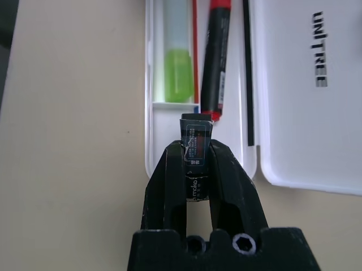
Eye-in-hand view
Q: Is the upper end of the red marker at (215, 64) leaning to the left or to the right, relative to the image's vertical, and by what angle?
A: 5° right
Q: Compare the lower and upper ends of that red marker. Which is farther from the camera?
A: Upper
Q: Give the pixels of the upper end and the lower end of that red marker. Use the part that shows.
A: (220, 0) and (210, 120)
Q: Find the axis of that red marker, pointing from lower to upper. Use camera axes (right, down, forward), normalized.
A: x=0.10, y=-0.99, z=0.12
